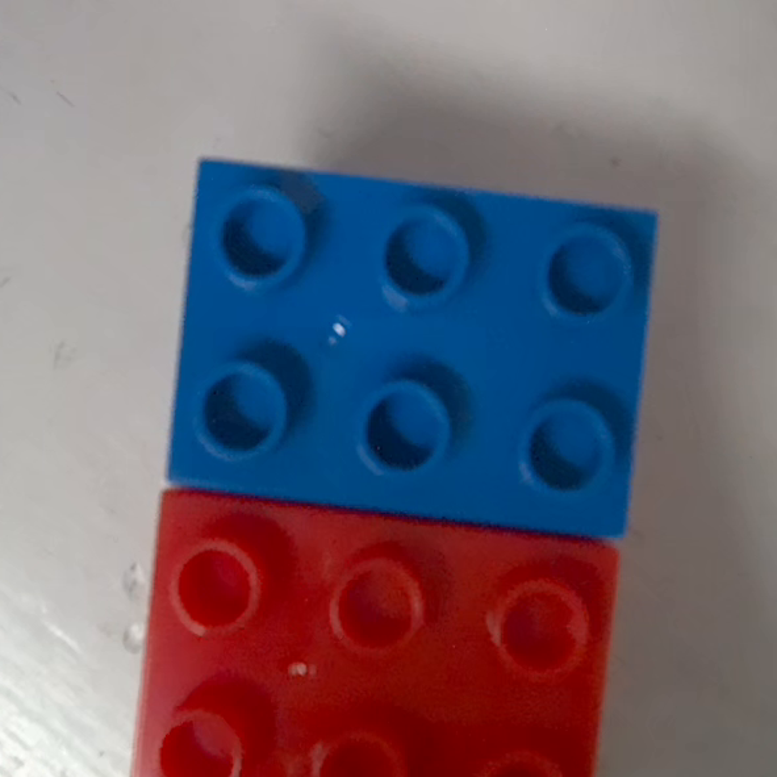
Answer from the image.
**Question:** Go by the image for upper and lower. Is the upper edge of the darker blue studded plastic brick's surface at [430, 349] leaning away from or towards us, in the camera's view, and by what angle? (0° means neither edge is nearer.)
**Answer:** 1 degree towards us

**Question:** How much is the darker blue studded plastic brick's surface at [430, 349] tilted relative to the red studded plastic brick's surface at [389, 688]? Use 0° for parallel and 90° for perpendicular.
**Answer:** 1 degree

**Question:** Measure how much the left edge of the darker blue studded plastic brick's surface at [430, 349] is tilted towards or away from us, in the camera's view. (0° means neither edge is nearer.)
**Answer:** 3 degrees towards us

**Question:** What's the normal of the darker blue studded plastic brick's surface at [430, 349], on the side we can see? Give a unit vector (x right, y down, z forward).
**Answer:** x=0.00, y=0.06, z=-1.00

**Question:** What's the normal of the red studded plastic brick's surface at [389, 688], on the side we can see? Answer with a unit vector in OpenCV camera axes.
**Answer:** x=0.00, y=0.04, z=-1.00

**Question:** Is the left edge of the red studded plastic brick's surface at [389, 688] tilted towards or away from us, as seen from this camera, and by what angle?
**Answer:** 0 degrees

